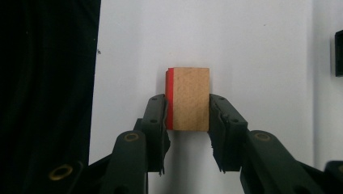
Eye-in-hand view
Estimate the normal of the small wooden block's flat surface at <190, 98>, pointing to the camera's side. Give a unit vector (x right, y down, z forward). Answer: [0.07, 0.11, -0.99]
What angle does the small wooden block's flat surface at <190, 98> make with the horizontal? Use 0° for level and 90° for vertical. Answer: 12 degrees.
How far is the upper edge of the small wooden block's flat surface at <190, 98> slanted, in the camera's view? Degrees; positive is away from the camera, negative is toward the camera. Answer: -7
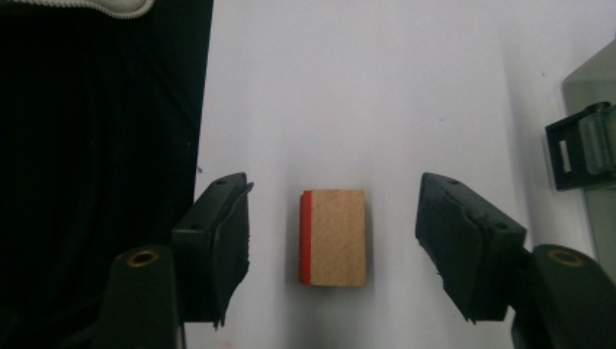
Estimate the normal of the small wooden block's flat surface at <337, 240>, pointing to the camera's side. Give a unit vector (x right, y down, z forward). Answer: [-0.05, -0.23, -0.97]
